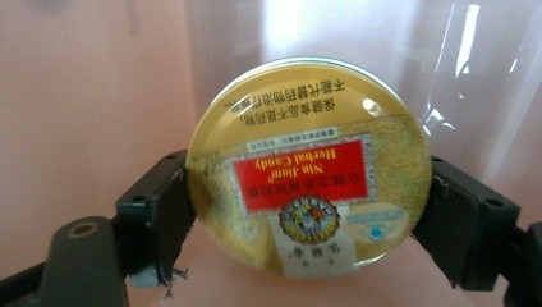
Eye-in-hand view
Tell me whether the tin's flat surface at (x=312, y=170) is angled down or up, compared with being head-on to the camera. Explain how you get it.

Normal (right, down, forward): [-0.09, 0.32, -0.94]
Result: Down

